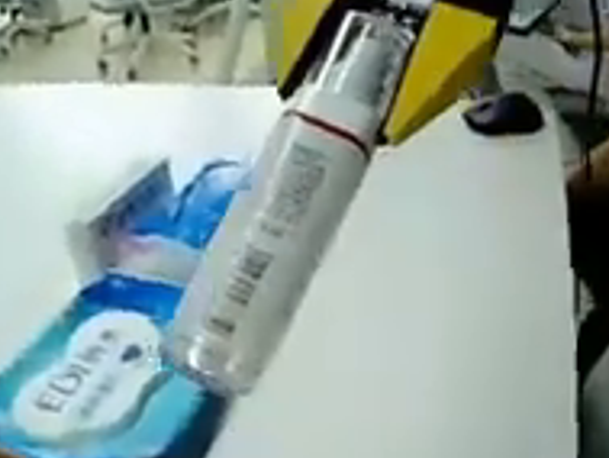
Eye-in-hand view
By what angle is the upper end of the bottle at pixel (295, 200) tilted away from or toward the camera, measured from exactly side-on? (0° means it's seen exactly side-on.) 13° away
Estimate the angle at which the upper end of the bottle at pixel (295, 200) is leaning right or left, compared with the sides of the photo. 28° right
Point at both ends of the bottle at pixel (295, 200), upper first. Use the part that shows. (392, 19) and (201, 382)
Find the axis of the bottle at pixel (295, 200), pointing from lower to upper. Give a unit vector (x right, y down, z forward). [0.45, -0.87, 0.18]
